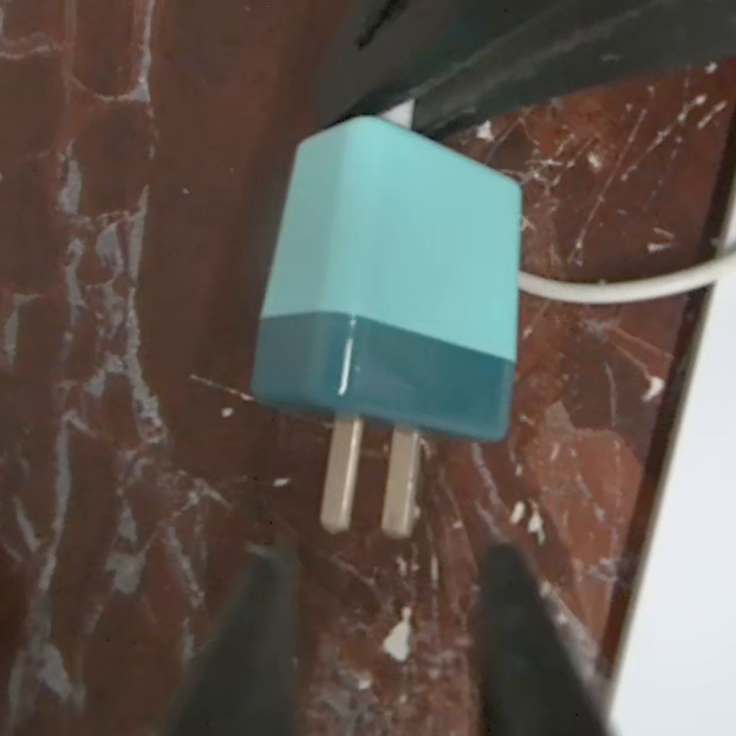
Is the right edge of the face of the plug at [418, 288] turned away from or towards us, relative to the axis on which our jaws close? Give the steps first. Normal (right, down, forward): [0.54, -0.08, -0.84]
Line between the fingertips: [1.00, 0.00, -0.03]
Result: Away.
